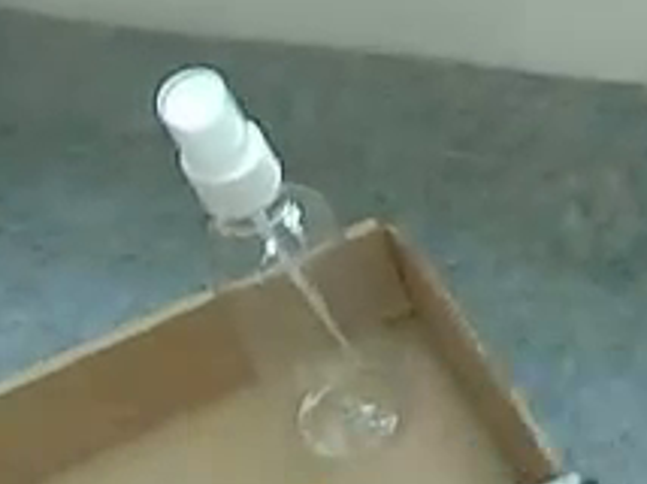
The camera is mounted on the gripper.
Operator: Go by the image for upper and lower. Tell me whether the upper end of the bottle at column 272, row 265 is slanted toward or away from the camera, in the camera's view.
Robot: Toward.
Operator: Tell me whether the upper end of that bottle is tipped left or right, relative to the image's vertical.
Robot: Left.
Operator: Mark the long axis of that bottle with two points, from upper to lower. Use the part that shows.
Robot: column 192, row 66 and column 348, row 456
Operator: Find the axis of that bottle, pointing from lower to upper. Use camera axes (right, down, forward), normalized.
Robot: (-0.25, -0.72, -0.65)
